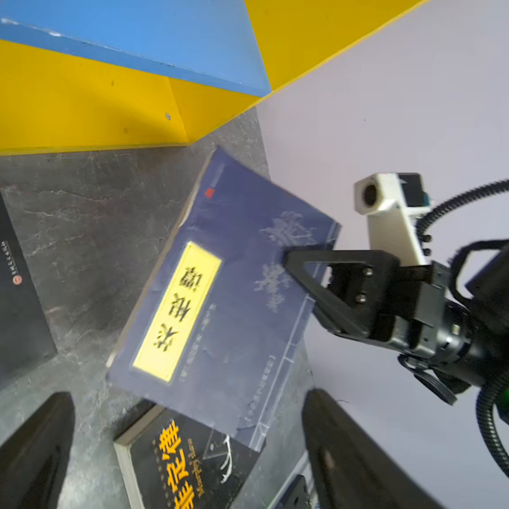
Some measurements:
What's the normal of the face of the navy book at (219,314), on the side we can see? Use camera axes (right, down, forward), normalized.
[0.40, -0.09, -0.91]
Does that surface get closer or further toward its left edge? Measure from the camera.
closer
